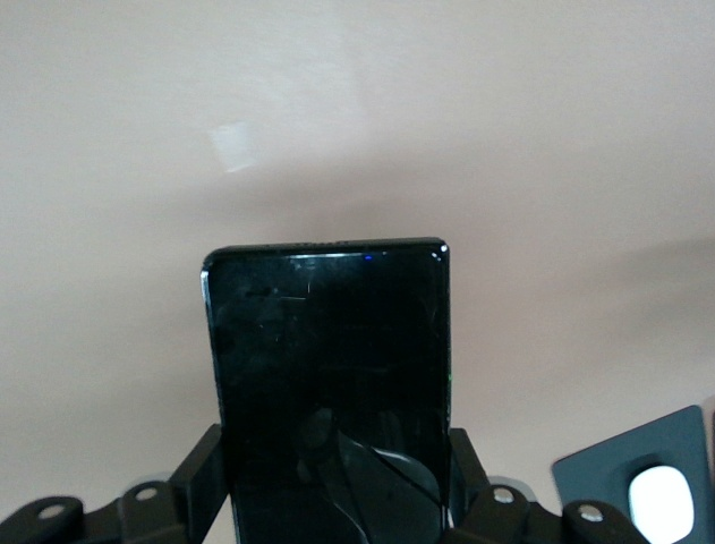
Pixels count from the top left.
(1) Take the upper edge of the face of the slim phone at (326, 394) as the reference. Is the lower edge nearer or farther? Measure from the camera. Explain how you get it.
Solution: Normal (right, down, forward): (-0.06, 0.16, -0.99)
Result: Farther.
